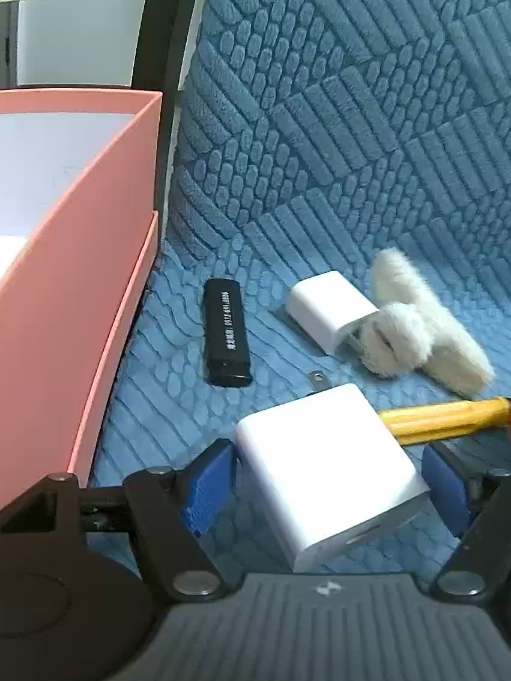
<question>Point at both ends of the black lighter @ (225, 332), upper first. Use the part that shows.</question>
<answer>(223, 276) and (229, 388)</answer>
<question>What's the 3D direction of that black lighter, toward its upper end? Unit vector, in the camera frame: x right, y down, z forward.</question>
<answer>[-0.09, -0.74, 0.66]</answer>
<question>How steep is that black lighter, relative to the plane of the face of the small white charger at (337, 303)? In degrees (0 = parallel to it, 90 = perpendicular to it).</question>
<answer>1°</answer>
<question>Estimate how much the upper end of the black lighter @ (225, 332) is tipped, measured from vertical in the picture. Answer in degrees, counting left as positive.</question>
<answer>3</answer>
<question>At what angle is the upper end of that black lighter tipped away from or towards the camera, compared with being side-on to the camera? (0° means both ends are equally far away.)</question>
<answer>away from the camera by 44°</answer>
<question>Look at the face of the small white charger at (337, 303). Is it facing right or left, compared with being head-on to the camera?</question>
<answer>right</answer>
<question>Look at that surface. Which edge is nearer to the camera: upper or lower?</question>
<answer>the lower edge</answer>
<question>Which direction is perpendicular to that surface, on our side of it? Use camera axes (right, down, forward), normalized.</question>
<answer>[0.09, -0.65, -0.75]</answer>
